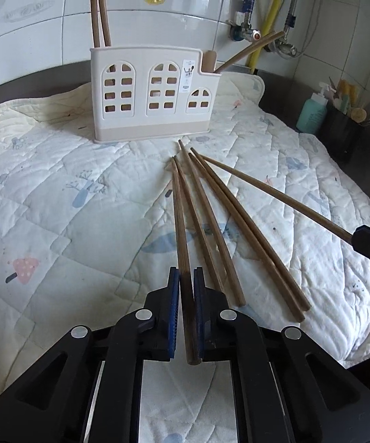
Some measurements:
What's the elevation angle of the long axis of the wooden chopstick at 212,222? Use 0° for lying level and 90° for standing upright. 0 degrees
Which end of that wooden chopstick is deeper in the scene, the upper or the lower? the upper end
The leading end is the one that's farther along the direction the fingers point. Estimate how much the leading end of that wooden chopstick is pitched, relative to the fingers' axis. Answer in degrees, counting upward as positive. 36
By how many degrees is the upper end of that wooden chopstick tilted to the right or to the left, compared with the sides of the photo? 21 degrees to the left
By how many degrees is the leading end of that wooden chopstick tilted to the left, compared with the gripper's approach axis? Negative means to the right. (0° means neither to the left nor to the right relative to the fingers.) 15
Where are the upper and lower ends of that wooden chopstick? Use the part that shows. 180,139 and 242,306
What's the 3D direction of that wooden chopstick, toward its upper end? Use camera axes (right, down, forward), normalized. x=-0.21, y=-0.77, z=0.61
